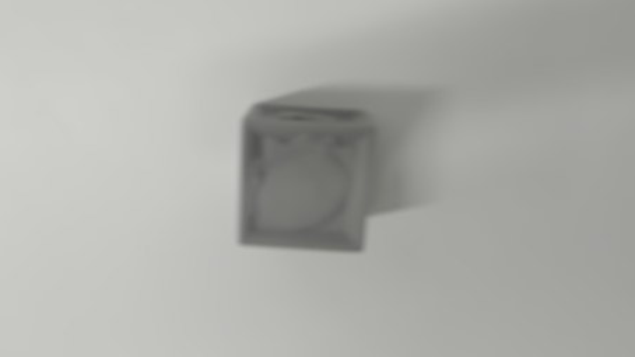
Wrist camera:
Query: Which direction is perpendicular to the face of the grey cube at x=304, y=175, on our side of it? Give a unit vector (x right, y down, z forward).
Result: x=0.01, y=0.17, z=-0.98
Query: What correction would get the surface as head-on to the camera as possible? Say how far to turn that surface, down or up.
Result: turn it 10 deg up
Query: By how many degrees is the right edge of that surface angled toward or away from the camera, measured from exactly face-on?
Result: 0 deg
